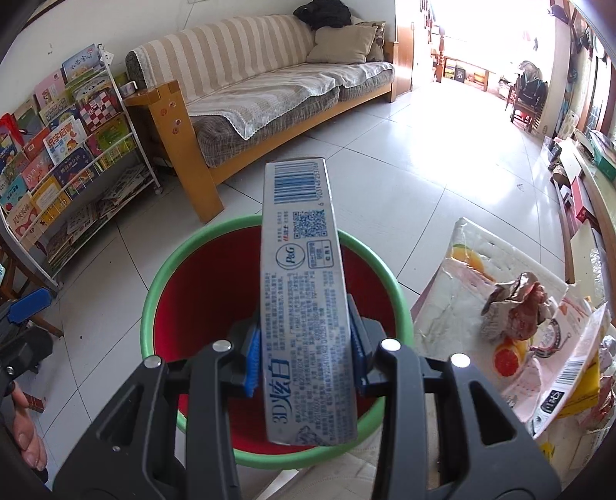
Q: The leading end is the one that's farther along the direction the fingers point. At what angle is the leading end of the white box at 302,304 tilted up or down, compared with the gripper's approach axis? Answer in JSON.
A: {"direction": "up", "degrees": 45}
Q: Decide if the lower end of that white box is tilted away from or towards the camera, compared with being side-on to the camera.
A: Towards.
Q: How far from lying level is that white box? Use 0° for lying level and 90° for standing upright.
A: 9 degrees.
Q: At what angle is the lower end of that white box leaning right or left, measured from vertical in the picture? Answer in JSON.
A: {"direction": "right", "degrees": 4}
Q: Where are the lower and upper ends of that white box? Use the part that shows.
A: 314,447 and 293,159
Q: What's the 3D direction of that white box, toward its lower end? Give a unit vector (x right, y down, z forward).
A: (0.08, 0.88, -0.47)
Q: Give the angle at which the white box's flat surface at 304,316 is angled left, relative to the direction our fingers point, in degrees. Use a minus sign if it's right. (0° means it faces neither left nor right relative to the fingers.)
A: 5
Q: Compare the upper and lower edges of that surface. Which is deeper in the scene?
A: The upper edge.
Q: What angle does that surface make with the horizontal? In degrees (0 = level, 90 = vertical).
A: 9 degrees.
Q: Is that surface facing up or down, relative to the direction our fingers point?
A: Up.
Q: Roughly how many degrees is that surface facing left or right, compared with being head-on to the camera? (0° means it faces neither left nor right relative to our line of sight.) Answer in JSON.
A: {"direction": "left", "degrees": 4}
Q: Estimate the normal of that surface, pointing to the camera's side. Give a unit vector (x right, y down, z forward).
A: (-0.05, -0.47, -0.88)
